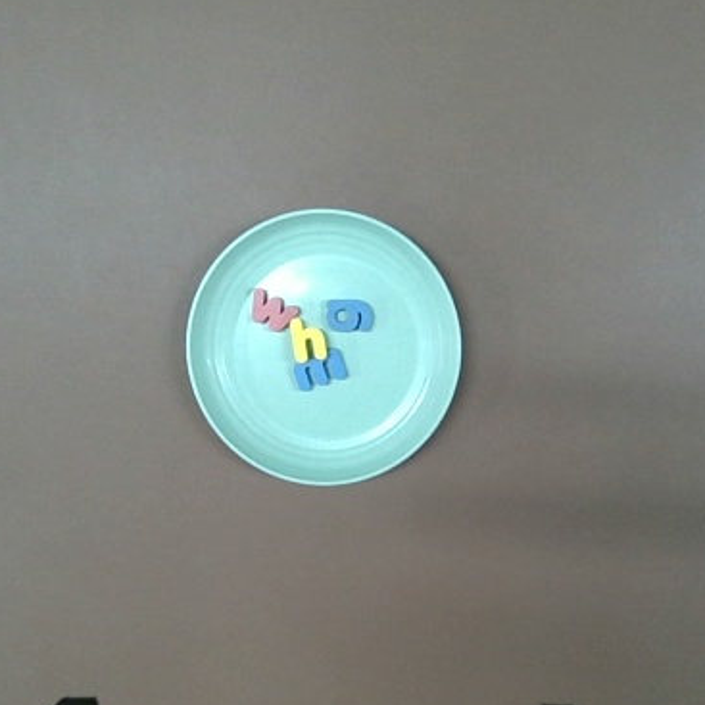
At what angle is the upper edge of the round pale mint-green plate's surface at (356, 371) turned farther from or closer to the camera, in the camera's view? closer by 6 degrees
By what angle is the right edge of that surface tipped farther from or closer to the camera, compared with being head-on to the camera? 0 degrees
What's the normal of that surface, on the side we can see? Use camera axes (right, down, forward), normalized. x=-0.01, y=0.08, z=-1.00
